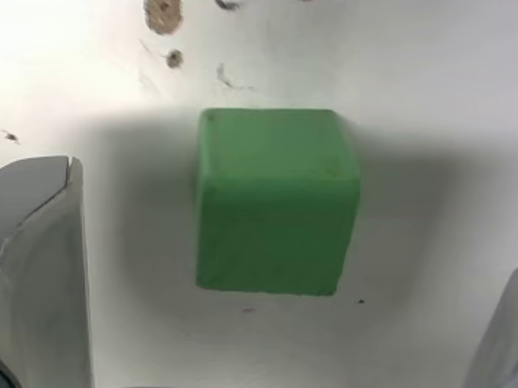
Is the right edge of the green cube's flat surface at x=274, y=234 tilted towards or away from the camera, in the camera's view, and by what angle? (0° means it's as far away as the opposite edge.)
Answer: Away by 8°
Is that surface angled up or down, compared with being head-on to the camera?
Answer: Down
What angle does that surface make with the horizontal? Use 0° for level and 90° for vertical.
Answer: 2°
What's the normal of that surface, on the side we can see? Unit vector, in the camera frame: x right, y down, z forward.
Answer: [0.09, 0.52, -0.85]
